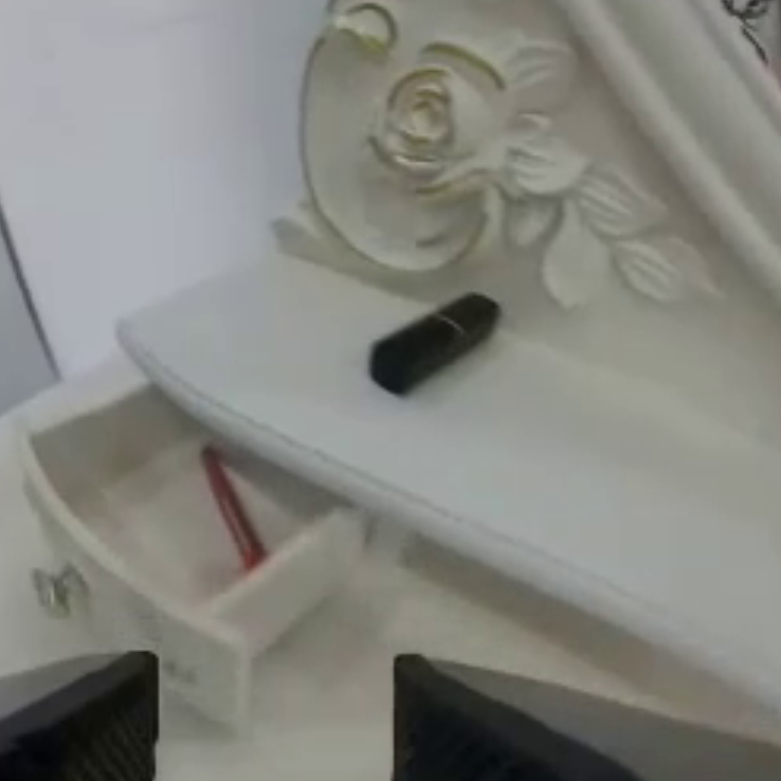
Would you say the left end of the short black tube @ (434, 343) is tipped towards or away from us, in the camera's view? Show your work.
Ends: left (373, 381); right (498, 303)
Axis, right to left (right, down, forward): (-0.68, 0.44, -0.58)
Result: towards us

